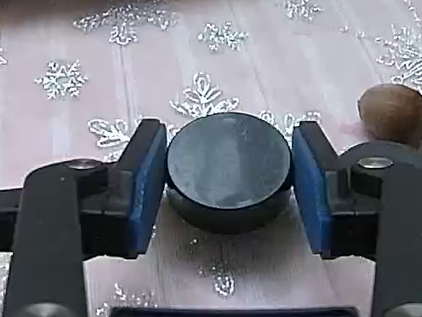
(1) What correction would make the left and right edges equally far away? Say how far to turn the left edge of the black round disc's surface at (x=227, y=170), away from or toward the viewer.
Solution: turn it 3° away from the viewer
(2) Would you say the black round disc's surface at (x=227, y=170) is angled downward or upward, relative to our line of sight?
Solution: up
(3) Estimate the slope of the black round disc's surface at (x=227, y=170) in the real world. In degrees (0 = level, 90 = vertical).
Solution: 7°
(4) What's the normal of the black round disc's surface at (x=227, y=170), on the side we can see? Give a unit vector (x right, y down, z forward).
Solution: [0.03, -0.54, -0.84]
